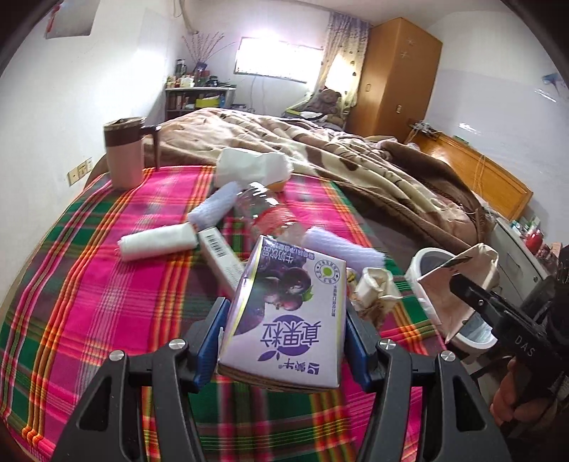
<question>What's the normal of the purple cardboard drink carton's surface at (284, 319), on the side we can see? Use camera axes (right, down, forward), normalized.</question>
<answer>x=0.19, y=-0.67, z=-0.71</answer>
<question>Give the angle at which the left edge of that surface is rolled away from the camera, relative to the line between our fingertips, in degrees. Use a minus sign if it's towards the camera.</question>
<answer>-10</answer>
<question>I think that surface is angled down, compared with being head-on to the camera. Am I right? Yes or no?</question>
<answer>No</answer>
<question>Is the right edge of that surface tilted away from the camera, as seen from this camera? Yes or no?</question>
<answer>Yes</answer>
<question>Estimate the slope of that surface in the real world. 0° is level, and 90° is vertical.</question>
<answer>10°</answer>
